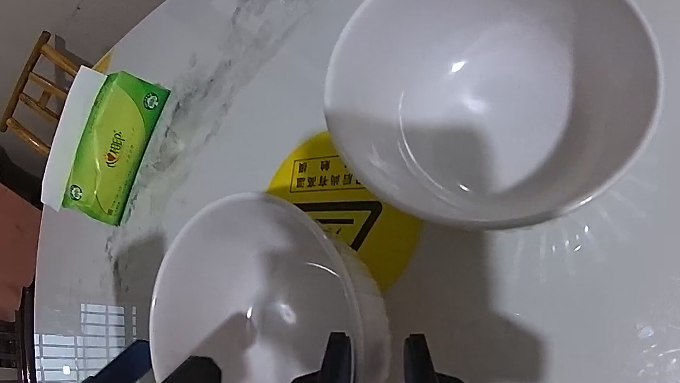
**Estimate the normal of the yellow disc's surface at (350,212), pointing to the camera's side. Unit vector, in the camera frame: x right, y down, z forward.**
x=-0.51, y=-0.27, z=-0.82

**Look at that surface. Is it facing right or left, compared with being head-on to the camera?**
Left.

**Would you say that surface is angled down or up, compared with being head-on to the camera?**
Up.

